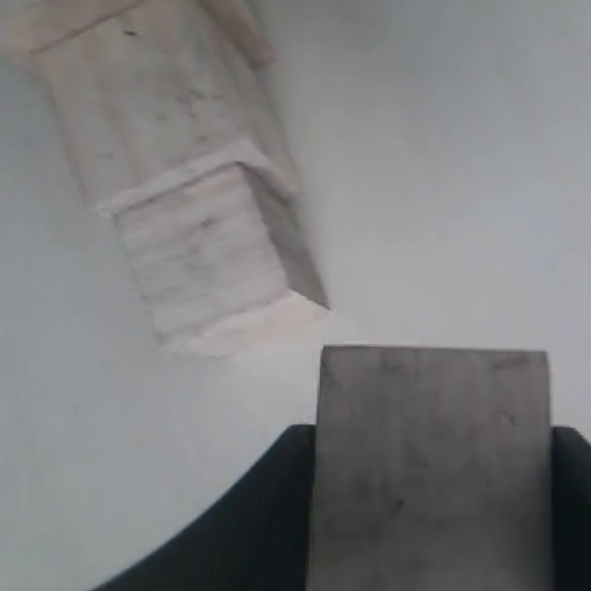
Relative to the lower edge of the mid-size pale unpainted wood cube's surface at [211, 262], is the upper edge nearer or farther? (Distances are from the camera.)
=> farther
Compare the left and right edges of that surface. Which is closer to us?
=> the right edge
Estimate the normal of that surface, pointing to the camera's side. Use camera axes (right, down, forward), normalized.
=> (-0.31, -0.16, -0.94)
